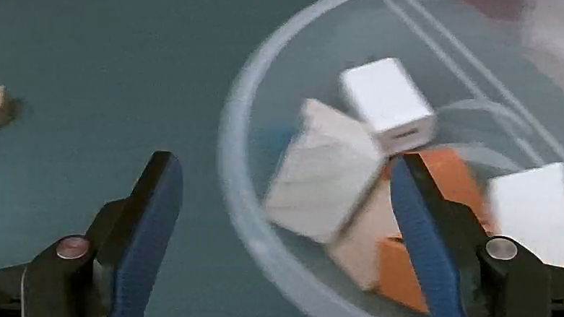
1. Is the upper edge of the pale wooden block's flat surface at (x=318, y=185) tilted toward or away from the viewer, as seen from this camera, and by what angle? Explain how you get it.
Normal (right, down, forward): x=-0.09, y=0.35, z=-0.93
Result: 24 deg toward
